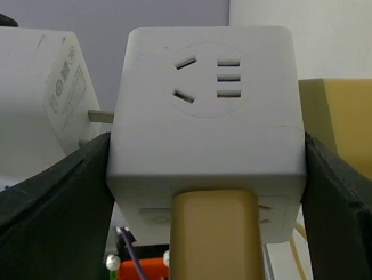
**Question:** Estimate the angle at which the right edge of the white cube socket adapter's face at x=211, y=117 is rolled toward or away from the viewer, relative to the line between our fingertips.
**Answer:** 2 degrees away from the viewer

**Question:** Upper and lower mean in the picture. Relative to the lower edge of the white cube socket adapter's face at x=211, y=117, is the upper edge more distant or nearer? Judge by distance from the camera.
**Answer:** more distant

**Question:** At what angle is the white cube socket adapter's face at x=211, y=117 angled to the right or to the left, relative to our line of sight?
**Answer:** 0 degrees

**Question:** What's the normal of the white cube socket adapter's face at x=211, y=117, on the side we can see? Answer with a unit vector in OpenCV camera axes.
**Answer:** [-0.05, -0.50, -0.87]

